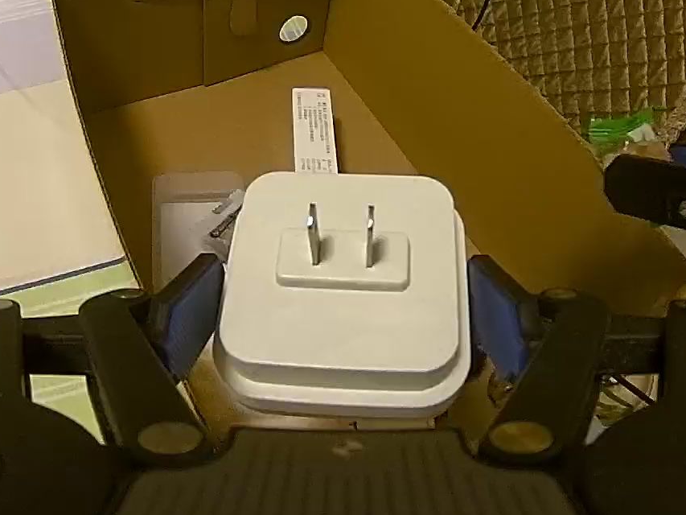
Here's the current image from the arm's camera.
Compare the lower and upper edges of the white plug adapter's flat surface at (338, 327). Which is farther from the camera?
the upper edge
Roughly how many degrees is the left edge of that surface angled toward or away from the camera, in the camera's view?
1° away from the camera
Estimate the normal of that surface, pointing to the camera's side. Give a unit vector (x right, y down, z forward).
(-0.01, -0.59, -0.81)
